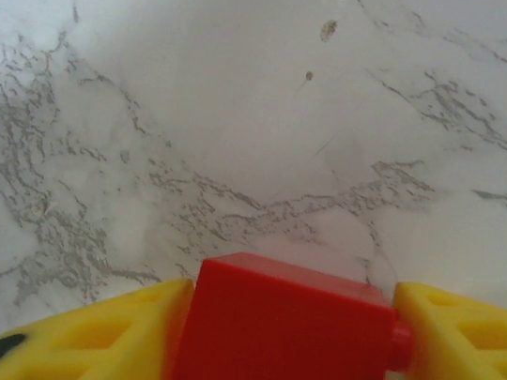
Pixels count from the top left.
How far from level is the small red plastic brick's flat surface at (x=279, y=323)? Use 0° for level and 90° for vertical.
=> 6 deg.
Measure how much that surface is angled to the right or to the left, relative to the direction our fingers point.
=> Left by 1 deg.
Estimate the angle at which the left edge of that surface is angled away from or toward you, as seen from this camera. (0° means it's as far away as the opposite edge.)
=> Away by 4 deg.
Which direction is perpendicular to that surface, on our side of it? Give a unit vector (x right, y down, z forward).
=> x=-0.13, y=-0.18, z=-0.97
